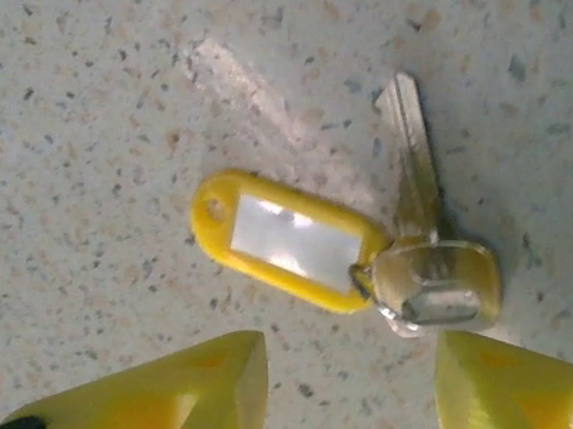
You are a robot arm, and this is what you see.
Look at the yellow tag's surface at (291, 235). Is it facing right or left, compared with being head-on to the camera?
Left

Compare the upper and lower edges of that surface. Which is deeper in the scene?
The lower edge

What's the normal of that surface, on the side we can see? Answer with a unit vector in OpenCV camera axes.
(-0.46, 0.34, -0.82)

